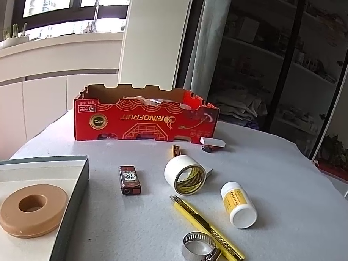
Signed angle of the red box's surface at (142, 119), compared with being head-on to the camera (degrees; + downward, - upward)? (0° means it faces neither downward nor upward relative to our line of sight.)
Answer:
17
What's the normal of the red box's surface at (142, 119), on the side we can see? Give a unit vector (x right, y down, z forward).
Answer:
x=0.22, y=0.35, z=-0.91
